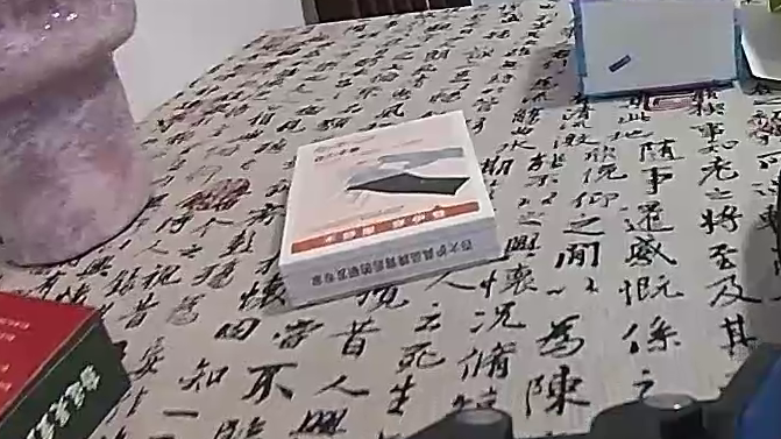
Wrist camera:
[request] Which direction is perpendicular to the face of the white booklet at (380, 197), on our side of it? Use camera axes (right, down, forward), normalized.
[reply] [-0.23, -0.87, -0.43]
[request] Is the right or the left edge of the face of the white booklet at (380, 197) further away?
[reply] Left.
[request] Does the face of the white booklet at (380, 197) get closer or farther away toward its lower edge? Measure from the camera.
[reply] Closer.
